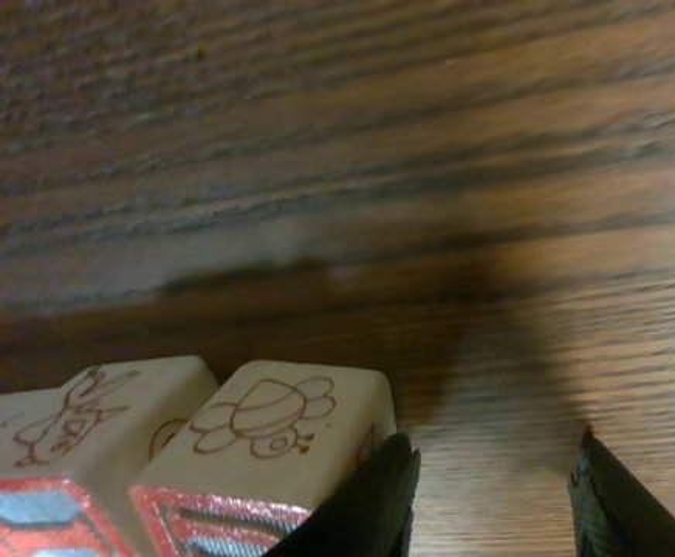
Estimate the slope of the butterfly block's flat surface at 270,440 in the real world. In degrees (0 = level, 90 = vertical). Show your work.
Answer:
Normal (right, down, forward): (-0.20, -0.87, -0.46)
Up: (-0.39, 0.44, -0.81)
Result: 86 degrees.
